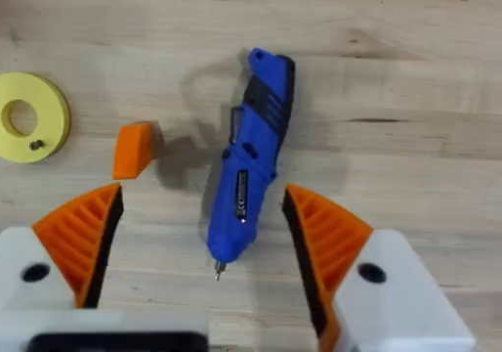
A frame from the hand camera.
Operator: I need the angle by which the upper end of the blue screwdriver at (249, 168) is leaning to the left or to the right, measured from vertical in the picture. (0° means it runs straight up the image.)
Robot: 14 deg right
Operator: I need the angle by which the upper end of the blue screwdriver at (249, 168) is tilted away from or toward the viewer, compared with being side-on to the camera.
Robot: 7 deg toward
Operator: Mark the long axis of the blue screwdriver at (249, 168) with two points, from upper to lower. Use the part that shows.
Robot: (279, 52) and (221, 280)
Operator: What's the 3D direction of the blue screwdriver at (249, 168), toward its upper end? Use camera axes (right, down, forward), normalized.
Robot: [0.24, -0.96, -0.13]
